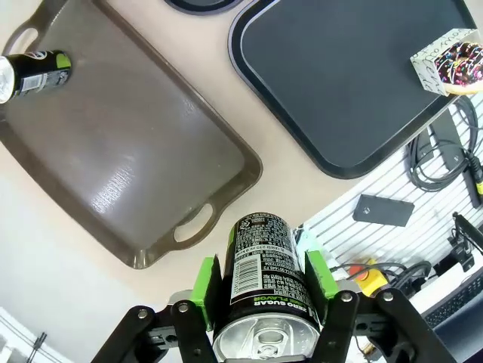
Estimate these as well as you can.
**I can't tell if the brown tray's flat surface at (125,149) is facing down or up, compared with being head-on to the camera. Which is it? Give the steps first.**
Normal (right, down, forward): x=-0.01, y=0.44, z=-0.90
Result: Down.

